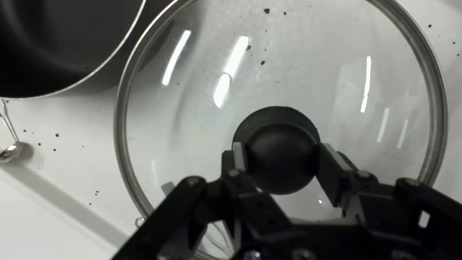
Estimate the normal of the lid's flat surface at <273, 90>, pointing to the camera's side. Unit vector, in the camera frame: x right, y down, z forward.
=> (-0.12, 0.17, -0.98)
